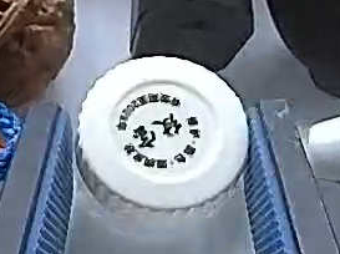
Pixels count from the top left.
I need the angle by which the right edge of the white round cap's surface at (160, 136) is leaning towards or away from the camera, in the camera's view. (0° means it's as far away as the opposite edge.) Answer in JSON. {"direction": "away", "degrees": 9}
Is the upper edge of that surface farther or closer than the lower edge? farther
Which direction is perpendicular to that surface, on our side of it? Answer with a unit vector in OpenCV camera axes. x=0.15, y=-0.41, z=-0.90
